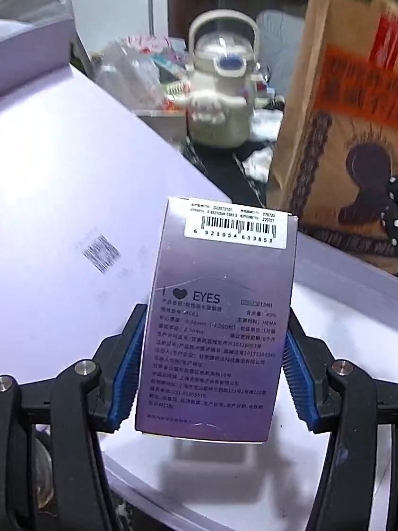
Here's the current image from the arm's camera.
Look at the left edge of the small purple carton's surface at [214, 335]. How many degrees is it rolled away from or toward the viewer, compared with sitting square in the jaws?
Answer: 3° toward the viewer.
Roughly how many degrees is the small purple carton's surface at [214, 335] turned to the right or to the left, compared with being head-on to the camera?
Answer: 5° to the right.
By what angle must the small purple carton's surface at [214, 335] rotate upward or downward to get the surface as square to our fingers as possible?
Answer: Turn it 28° downward.
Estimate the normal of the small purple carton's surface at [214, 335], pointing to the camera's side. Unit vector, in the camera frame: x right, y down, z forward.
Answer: x=0.03, y=-0.11, z=-0.99
